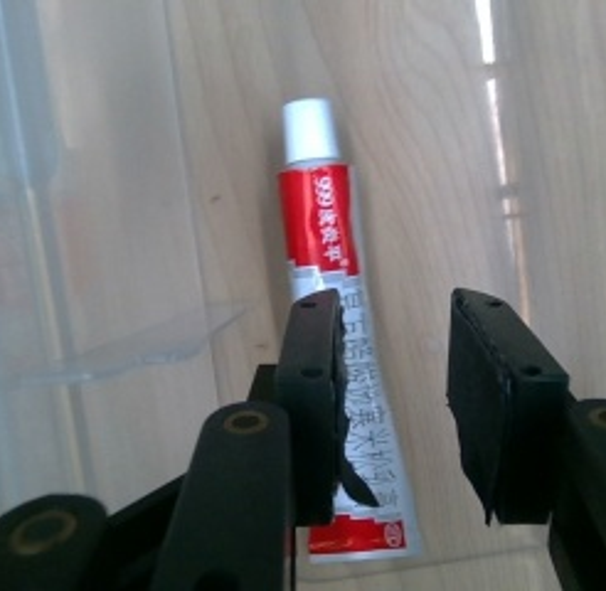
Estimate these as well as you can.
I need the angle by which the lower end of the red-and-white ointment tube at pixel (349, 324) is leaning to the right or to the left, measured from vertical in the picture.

right by 14°

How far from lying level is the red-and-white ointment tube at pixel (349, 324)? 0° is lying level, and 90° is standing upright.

7°

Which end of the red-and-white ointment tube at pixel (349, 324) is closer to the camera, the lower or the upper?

upper

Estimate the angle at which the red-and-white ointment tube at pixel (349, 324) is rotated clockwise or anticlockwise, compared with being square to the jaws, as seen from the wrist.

anticlockwise by 14°

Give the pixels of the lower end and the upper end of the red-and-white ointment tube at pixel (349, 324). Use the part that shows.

(408, 555) and (292, 101)

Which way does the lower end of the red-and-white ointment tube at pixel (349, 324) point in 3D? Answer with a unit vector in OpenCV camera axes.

x=0.26, y=0.95, z=0.20

